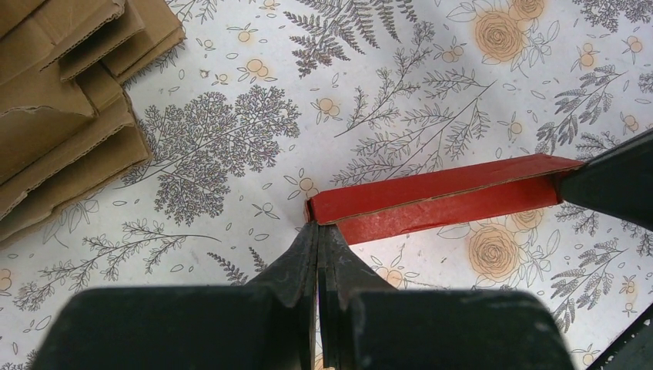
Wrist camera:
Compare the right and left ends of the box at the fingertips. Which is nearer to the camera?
Left.

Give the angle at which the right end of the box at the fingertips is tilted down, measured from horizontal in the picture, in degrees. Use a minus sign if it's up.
-10

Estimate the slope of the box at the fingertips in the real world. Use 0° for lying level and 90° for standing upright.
1°.

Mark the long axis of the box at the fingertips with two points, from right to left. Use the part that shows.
(586, 172) and (309, 224)

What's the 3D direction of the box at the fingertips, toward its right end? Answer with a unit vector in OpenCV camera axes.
x=0.98, y=-0.17, z=0.08

